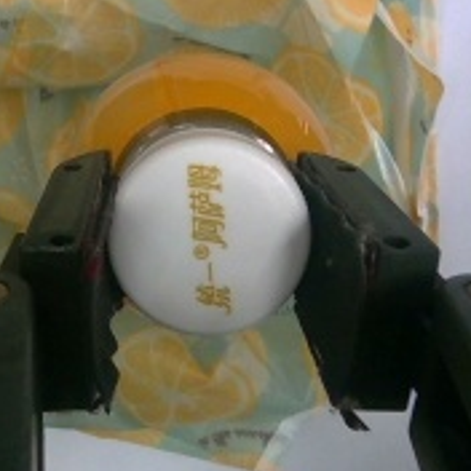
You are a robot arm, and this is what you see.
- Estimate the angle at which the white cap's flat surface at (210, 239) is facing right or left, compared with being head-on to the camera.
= Right by 3°.
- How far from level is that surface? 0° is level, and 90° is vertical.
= 3°.
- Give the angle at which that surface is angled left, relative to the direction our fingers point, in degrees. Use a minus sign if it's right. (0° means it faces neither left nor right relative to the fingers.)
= 3
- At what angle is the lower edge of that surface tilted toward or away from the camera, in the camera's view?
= Away from the camera by 15°.
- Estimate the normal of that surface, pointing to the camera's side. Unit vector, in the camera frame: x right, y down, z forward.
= [0.09, 0.24, -0.97]
